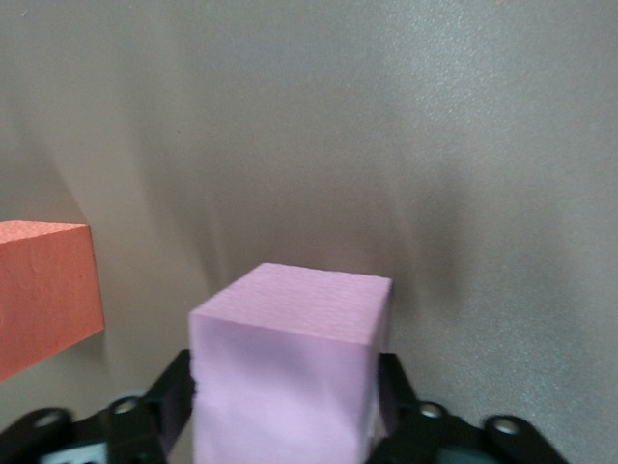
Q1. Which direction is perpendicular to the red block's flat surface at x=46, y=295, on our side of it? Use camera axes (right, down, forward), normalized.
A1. [0.95, 0.03, -0.32]

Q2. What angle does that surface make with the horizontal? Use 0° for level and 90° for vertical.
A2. 89°.

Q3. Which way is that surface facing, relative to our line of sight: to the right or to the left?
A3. To the right.

